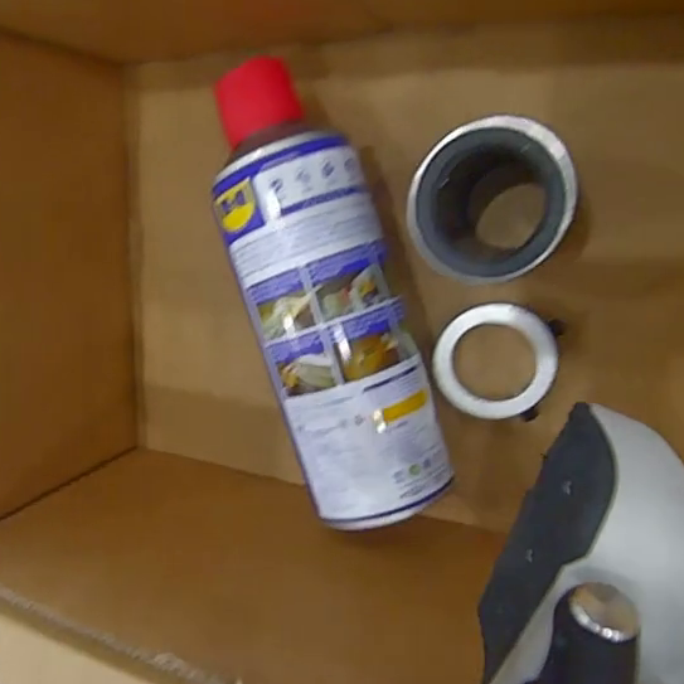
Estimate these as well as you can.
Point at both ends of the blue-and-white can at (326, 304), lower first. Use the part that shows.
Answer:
(393, 525) and (249, 60)
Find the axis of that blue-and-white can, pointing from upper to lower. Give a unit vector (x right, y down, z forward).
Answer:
x=0.30, y=0.95, z=0.05
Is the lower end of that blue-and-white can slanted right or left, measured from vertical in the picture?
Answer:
right
